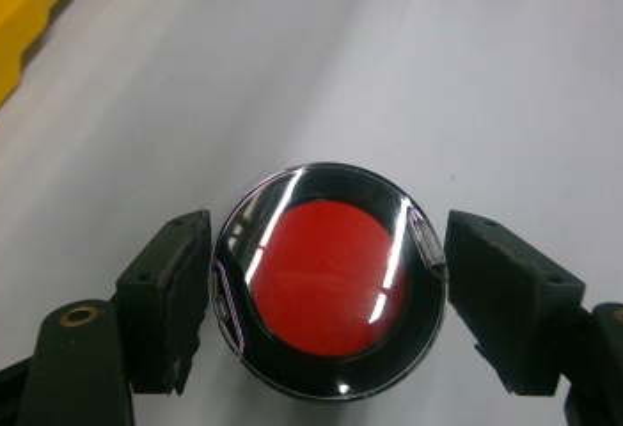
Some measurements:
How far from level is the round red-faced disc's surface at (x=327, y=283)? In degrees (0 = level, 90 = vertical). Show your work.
Normal (right, down, forward): [0.05, -0.29, -0.95]
Up: [0.11, -0.37, -0.92]
Result: 6°
